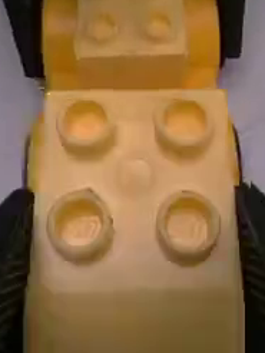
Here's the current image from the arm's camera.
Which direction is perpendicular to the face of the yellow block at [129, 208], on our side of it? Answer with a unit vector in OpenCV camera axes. x=-0.04, y=-0.33, z=-0.94
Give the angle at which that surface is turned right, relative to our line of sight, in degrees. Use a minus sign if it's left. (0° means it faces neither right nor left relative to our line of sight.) -3
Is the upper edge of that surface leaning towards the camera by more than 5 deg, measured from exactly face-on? no
